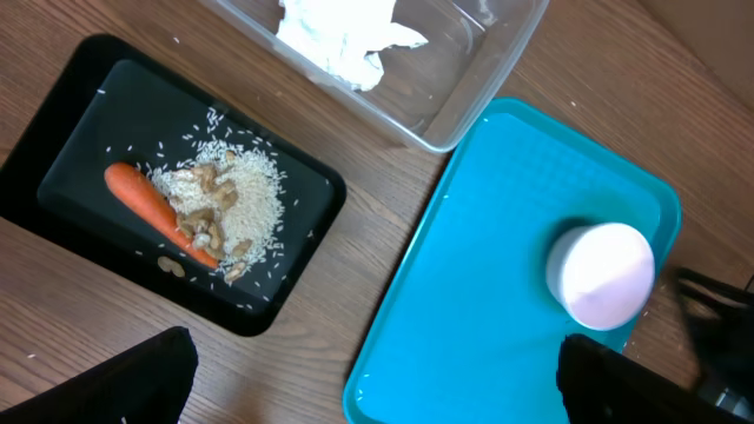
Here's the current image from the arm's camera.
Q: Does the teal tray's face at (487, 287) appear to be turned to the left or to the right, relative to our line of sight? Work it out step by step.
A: Normal (right, down, forward): (0.16, 0.07, -0.99)
Result: Right
